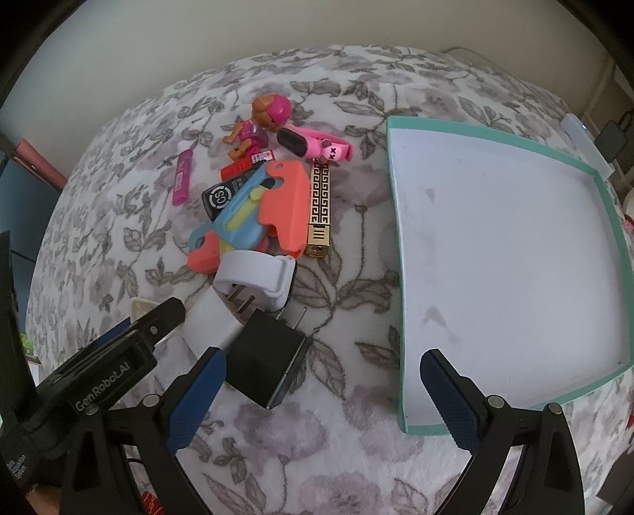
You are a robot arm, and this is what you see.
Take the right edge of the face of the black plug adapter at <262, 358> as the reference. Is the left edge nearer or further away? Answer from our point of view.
Further away.
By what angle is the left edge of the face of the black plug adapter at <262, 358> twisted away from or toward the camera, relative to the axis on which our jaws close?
Away by 5 degrees.
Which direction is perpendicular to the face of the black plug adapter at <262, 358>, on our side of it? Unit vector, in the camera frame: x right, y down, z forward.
[-0.11, -0.41, -0.90]
